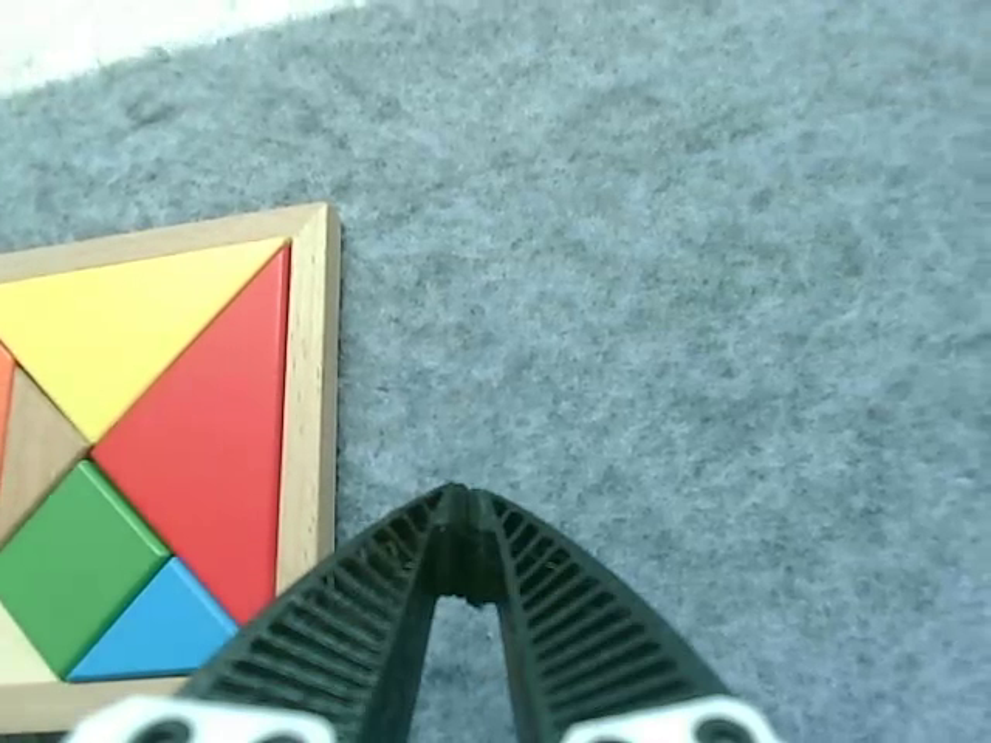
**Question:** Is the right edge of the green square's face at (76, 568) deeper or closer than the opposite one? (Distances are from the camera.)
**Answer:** closer

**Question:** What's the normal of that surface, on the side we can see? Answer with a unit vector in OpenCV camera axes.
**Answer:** [-0.22, -0.30, -0.93]

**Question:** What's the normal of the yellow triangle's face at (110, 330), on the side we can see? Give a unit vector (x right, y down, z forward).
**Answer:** [-0.20, -0.31, -0.93]

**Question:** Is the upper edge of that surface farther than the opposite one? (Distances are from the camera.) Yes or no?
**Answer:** yes

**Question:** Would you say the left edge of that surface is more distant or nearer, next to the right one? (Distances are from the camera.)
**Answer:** more distant

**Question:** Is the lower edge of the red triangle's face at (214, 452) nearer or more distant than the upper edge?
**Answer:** nearer

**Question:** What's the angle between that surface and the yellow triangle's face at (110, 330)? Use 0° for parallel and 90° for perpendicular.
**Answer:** 1 deg

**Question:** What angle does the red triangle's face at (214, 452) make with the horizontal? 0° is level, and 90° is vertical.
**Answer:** 1 deg

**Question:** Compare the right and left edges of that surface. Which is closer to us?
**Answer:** the right edge

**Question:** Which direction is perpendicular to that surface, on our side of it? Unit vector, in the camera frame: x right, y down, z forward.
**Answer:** [-0.20, -0.30, -0.93]

